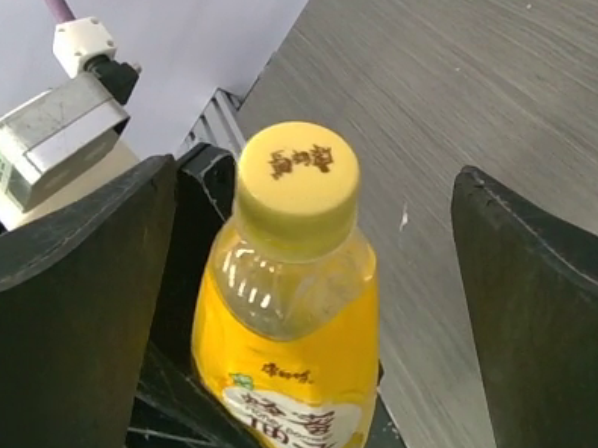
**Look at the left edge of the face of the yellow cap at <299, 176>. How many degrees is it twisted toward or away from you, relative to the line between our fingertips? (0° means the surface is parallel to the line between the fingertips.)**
2 deg toward me

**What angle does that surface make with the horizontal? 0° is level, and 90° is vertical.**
52 deg

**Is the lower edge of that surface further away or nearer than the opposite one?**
nearer

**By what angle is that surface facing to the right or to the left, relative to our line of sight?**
1 deg to the right

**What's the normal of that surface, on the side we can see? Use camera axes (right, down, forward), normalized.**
(0.01, -0.39, -0.92)

